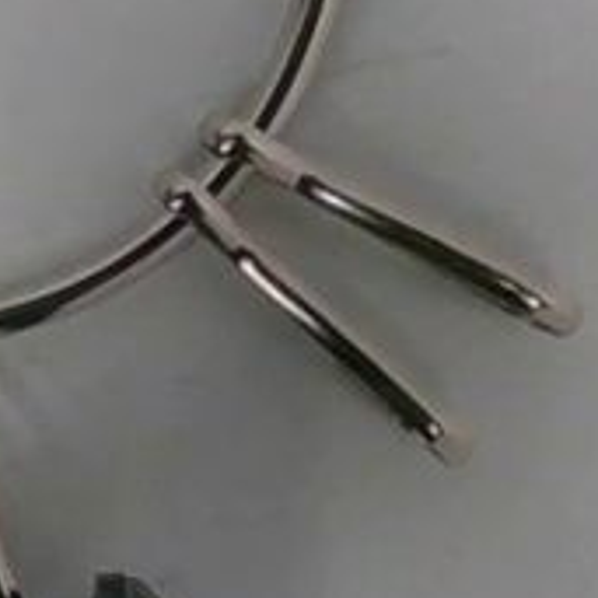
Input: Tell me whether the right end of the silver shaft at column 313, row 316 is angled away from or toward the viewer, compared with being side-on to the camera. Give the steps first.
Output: Ends: right column 465, row 457; left column 164, row 178
Axis, left to right (right, down, forward): x=0.71, y=0.67, z=0.21
Result: away from the viewer
